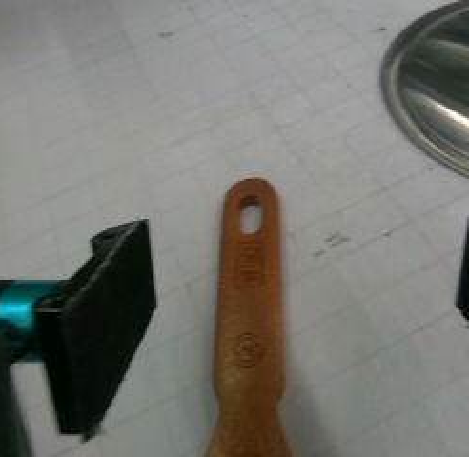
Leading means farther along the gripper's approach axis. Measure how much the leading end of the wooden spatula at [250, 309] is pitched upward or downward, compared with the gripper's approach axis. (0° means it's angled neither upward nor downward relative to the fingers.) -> up by 38°
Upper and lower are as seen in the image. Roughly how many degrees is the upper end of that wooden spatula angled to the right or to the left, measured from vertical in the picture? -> left by 1°
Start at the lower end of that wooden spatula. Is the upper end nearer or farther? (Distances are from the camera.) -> farther
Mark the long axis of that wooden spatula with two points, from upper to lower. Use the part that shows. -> [247, 177] and [253, 456]
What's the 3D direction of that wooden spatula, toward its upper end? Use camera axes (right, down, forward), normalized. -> [0.00, -0.83, 0.56]
